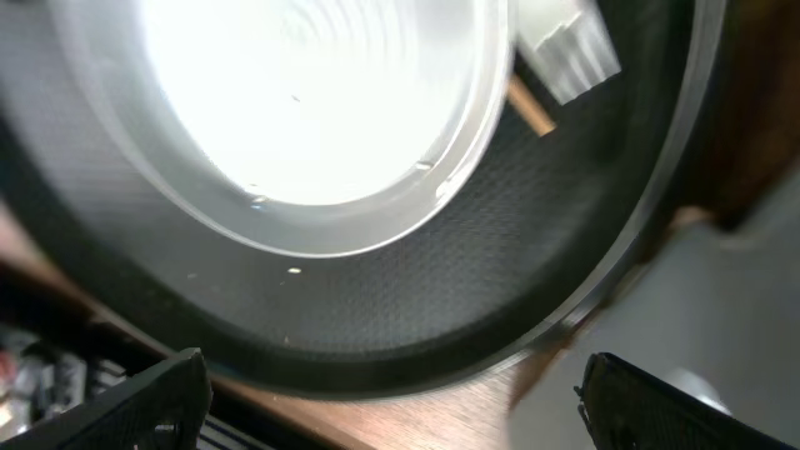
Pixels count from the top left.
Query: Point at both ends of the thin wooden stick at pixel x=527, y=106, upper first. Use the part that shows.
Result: x=507, y=80 and x=548, y=132
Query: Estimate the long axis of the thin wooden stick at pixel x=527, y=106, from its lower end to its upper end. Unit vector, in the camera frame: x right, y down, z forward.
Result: x=-0.67, y=-0.72, z=-0.18
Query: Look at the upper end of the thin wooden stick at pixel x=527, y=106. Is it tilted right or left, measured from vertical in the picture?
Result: left
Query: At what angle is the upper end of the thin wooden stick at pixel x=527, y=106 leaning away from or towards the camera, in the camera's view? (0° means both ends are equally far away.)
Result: towards the camera by 10°
